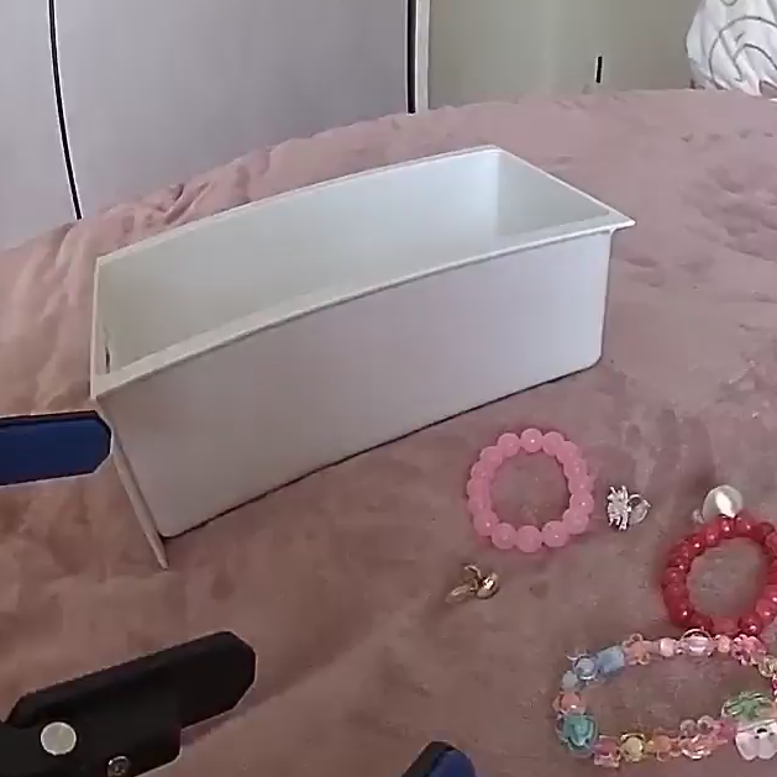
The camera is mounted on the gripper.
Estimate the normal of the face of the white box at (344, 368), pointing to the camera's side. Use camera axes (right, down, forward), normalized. x=0.37, y=0.55, z=-0.74
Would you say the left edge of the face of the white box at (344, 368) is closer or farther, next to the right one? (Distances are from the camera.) Closer
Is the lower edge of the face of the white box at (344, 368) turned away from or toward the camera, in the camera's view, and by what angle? Away by 34°
